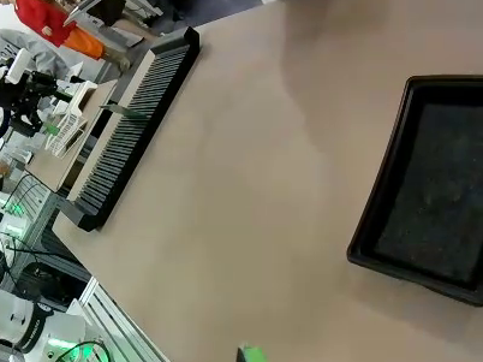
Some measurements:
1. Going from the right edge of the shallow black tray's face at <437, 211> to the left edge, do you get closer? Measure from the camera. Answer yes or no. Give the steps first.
Normal (right, down, forward): (-0.67, -0.48, -0.56)
Result: no
